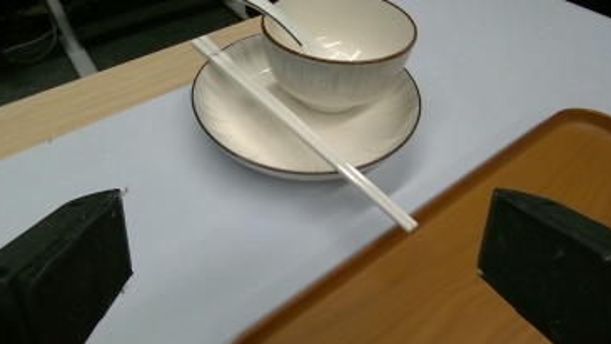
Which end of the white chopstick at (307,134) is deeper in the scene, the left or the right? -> Left
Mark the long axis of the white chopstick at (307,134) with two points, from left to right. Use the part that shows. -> (194,38) and (414,228)
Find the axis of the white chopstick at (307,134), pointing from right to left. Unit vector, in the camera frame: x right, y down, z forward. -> x=-0.63, y=-0.60, z=0.50
